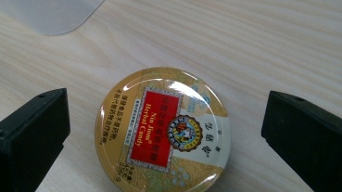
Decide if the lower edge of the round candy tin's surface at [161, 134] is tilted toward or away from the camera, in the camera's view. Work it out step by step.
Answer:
Normal (right, down, forward): [0.07, -0.32, -0.94]
Result: toward
